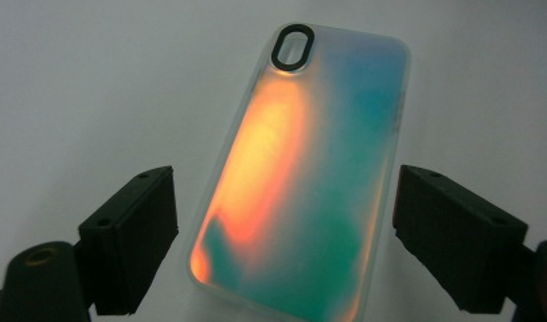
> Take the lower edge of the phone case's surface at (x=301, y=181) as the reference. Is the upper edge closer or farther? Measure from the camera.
Farther
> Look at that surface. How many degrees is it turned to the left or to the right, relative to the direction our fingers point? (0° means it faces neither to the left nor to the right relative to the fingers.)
6° to the left
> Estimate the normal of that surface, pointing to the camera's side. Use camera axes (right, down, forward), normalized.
x=-0.05, y=-0.35, z=-0.94
